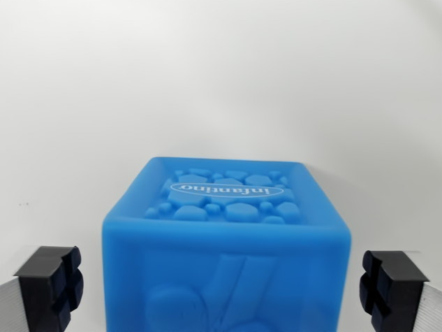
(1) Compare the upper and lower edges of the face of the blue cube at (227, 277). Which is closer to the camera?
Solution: Upper.
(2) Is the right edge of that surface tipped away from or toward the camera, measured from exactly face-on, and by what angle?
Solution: 1 degree away.
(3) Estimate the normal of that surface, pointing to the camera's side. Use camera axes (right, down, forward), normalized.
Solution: x=0.00, y=0.25, z=-0.97
